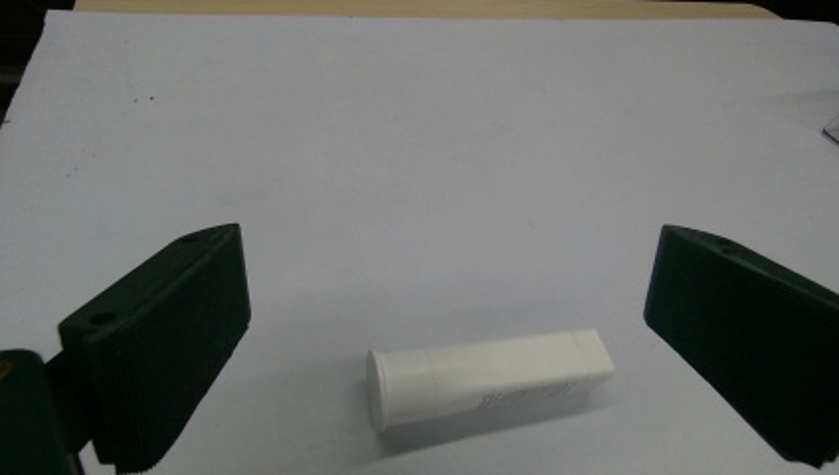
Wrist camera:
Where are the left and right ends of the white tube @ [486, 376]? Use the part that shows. [368, 394] and [610, 356]
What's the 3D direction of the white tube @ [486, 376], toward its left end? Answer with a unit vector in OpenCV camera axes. x=-0.95, y=0.04, z=-0.31
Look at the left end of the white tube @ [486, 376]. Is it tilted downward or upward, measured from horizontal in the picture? down
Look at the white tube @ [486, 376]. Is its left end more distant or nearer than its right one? nearer
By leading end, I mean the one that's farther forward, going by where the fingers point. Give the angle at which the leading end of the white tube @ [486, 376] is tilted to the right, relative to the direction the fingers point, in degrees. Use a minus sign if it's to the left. 72
